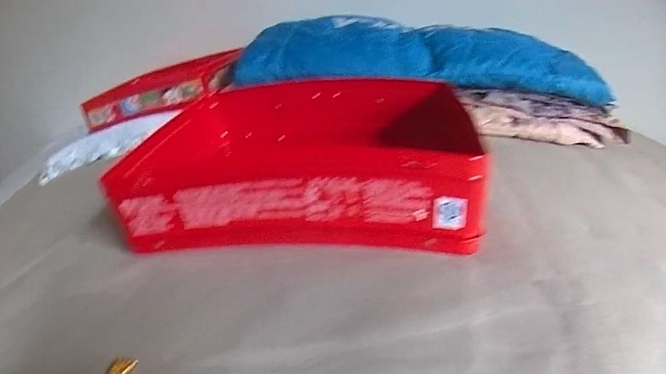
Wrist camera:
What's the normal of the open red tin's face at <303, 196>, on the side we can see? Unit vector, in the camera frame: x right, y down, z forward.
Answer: x=-0.14, y=0.41, z=-0.90
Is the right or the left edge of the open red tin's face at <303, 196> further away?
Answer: Left.
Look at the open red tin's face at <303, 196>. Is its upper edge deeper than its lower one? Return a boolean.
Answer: False
